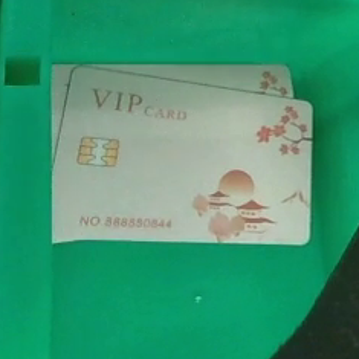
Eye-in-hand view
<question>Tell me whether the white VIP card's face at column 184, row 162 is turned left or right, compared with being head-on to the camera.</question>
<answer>right</answer>
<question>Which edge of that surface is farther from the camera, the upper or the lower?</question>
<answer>upper</answer>
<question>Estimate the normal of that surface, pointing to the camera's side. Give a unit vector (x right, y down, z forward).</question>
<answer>x=0.23, y=-0.15, z=-0.96</answer>
